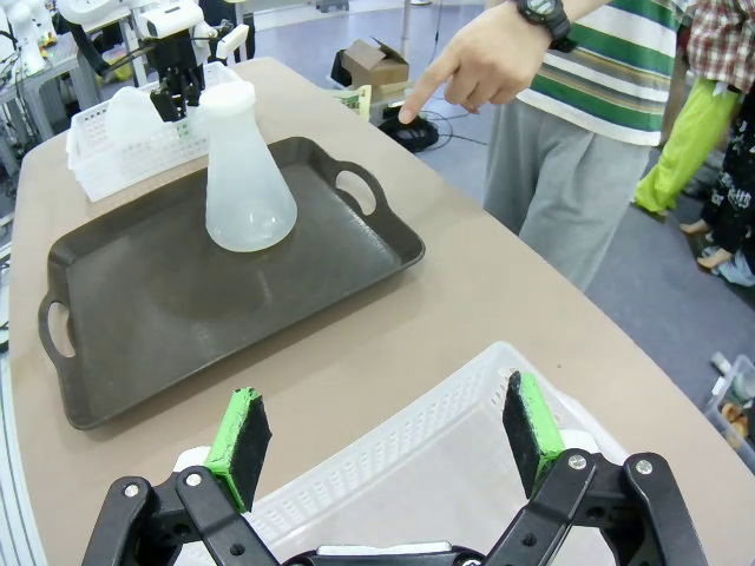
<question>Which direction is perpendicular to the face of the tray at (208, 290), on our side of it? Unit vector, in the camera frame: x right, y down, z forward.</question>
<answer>(0.02, -0.65, -0.76)</answer>
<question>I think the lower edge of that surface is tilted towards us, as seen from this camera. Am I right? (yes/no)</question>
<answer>Yes</answer>
